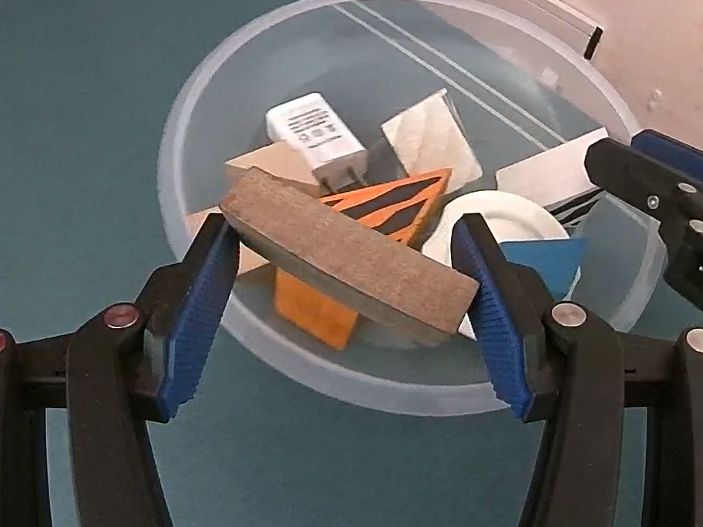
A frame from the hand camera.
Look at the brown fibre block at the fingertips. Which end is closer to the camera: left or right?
Right.
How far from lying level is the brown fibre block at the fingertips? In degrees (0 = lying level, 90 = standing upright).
1°.
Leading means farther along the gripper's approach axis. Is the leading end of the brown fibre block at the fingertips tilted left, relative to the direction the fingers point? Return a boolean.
True
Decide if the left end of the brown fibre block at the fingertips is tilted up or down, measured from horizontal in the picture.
Up.
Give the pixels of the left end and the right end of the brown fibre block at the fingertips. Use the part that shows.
column 229, row 189 and column 461, row 321
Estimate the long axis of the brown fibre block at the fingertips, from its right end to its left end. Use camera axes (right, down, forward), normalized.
[-0.86, -0.50, 0.14]
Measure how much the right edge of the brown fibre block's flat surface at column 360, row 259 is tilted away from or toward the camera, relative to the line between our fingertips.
2° toward.
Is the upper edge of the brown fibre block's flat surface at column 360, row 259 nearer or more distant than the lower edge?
More distant.
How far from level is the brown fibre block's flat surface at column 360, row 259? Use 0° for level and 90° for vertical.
10°.
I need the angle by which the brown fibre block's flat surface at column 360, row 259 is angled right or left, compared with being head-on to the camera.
0°.
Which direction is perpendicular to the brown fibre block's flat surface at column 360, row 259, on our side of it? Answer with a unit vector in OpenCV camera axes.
[-0.01, -0.29, -0.96]
